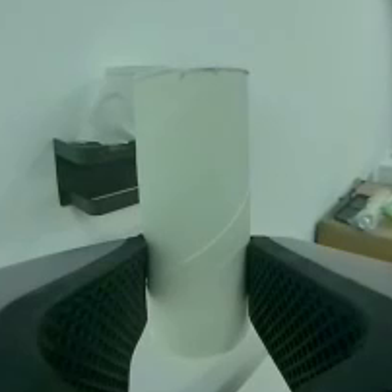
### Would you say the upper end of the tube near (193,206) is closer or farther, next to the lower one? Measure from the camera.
Closer.

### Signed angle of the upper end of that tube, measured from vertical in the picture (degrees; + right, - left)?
-3

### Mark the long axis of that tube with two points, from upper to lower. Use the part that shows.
(186,69) and (202,357)

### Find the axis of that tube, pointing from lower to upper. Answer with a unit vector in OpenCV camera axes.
(-0.05, -0.94, -0.33)

